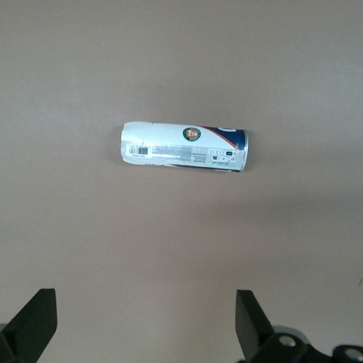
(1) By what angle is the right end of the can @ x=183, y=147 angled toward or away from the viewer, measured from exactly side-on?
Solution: 0 deg.
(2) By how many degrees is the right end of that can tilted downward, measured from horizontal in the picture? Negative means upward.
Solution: 7
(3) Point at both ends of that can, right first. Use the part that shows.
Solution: x=247, y=154 and x=121, y=139
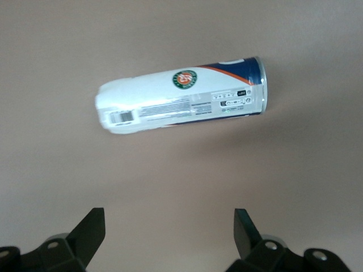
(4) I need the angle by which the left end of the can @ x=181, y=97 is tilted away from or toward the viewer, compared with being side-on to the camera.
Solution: Away by 5 deg.
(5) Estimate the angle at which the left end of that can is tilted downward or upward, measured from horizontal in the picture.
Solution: Down by 10 deg.
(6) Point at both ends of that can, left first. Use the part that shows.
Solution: x=97, y=113 and x=266, y=82
